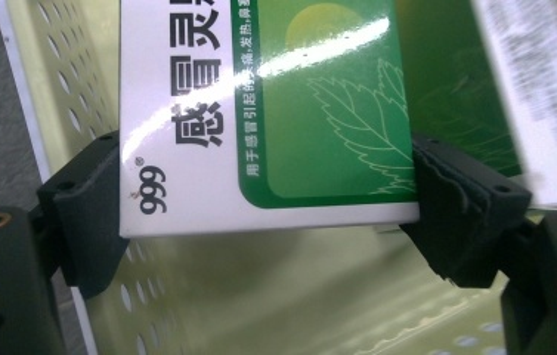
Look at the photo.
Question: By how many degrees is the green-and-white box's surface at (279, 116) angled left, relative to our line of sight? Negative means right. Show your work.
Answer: Normal (right, down, forward): [0.16, -0.17, -0.97]
Result: -10

